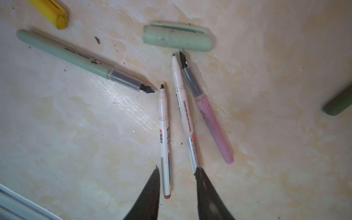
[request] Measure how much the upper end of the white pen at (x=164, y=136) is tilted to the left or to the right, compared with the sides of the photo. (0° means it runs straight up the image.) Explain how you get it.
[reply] Ends: upper (x=161, y=84); lower (x=167, y=198)
Result: left by 3 deg
